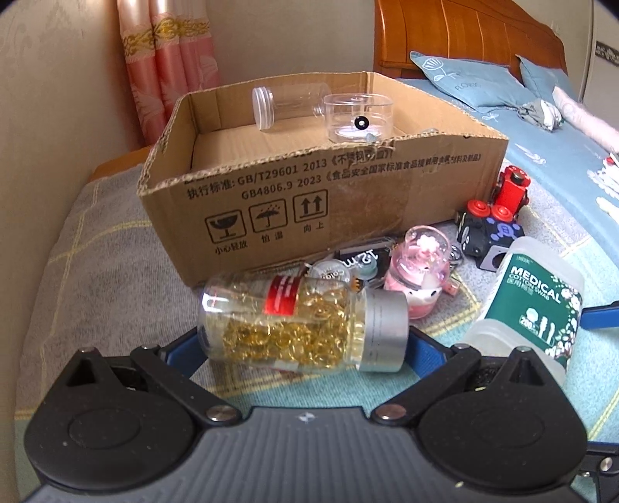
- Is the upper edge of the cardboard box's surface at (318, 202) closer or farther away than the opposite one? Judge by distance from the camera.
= Closer
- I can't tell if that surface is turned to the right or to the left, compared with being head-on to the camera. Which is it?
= Right
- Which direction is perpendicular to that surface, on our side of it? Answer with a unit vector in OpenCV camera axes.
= (0.31, 0.67, -0.67)
